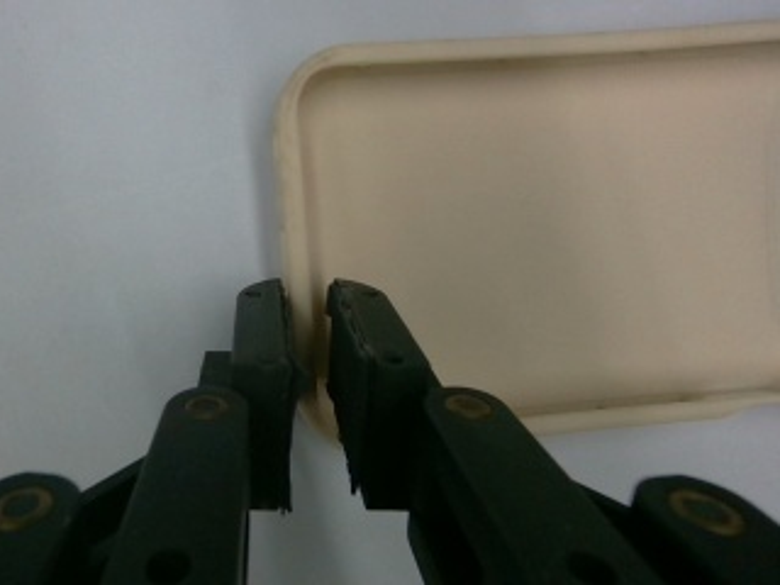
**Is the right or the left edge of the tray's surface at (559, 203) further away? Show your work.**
Normal (right, down, forward): [0.29, 0.05, -0.96]
Result: right

